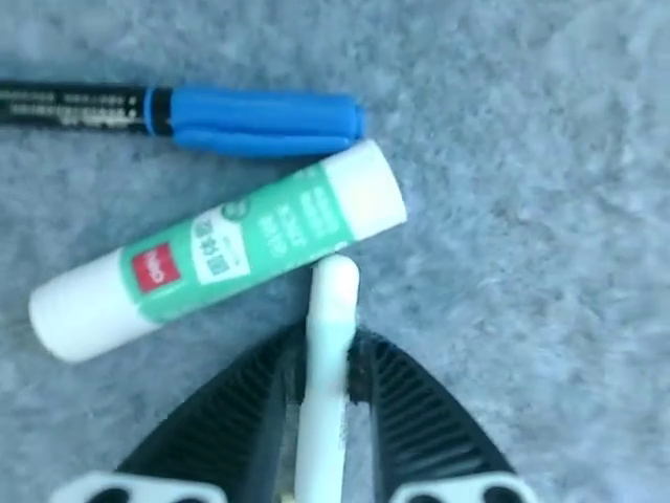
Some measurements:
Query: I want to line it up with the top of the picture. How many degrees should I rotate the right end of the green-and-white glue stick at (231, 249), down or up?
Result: Turn it down by 24°.
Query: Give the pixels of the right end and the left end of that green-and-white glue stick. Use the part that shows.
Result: (394, 178) and (37, 335)
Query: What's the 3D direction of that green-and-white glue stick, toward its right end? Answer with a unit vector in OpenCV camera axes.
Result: [0.91, -0.40, -0.06]
